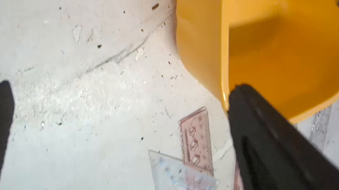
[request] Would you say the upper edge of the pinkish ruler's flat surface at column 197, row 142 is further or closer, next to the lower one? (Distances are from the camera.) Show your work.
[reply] Normal (right, down, forward): (0.55, 0.46, -0.69)
Result: closer
